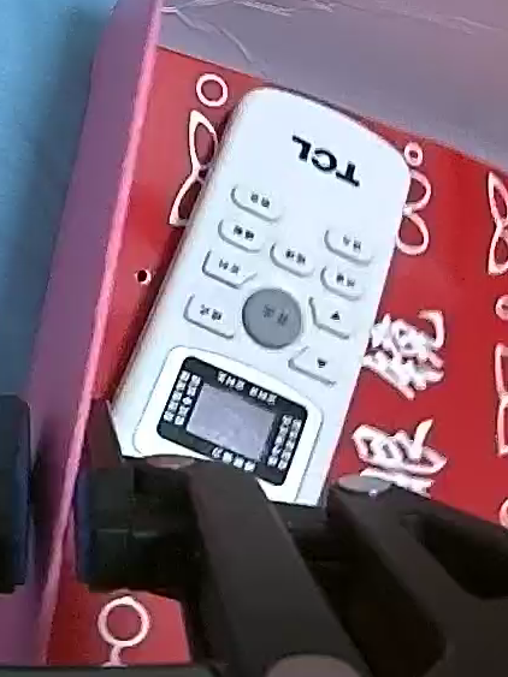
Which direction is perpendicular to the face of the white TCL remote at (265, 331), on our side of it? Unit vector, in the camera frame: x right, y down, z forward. x=0.31, y=-0.34, z=-0.89
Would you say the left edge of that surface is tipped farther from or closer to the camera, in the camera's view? Closer to the camera.
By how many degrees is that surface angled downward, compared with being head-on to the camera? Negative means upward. -21
